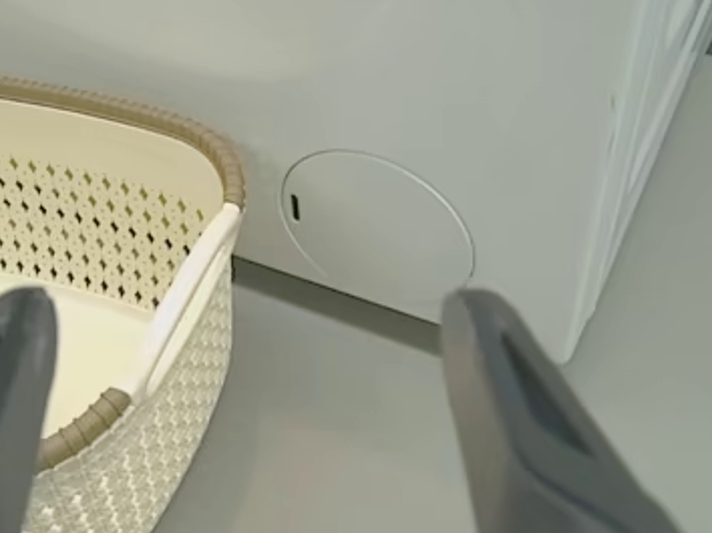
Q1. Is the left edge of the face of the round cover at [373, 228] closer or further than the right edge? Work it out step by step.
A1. Normal (right, down, forward): [-0.38, 0.67, -0.64]
Result: further

